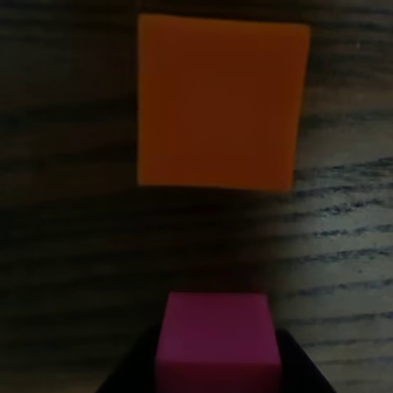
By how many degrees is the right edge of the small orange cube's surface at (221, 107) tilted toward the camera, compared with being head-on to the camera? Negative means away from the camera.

-4

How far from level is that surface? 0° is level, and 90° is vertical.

2 degrees

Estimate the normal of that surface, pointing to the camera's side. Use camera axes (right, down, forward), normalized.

(0.01, 0.30, -0.95)

